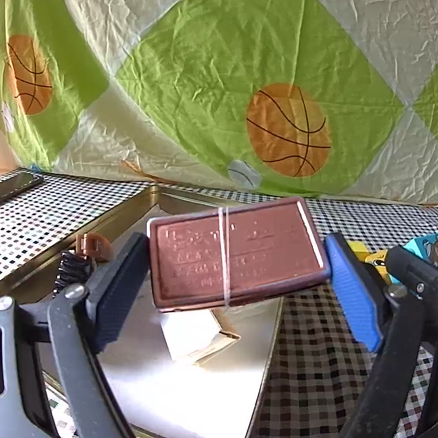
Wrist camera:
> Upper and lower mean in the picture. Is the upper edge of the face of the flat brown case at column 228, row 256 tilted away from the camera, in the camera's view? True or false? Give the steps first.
Normal (right, down, forward): x=-0.06, y=-0.42, z=-0.90
Result: True.
